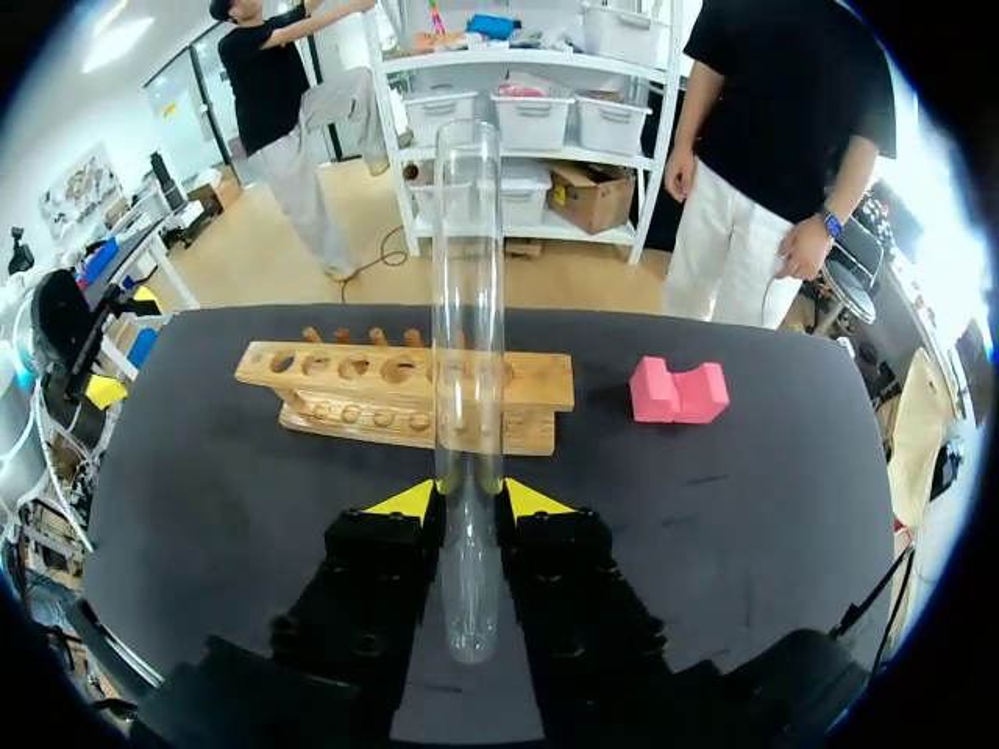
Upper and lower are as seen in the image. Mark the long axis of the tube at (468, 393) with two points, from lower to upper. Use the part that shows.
(471, 664) and (472, 120)
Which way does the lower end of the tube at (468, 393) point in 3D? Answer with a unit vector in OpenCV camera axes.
[0.00, 1.00, -0.04]
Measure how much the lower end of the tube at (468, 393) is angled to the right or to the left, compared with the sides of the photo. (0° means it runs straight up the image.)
0°.
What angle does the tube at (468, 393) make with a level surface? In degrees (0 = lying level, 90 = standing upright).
31°.
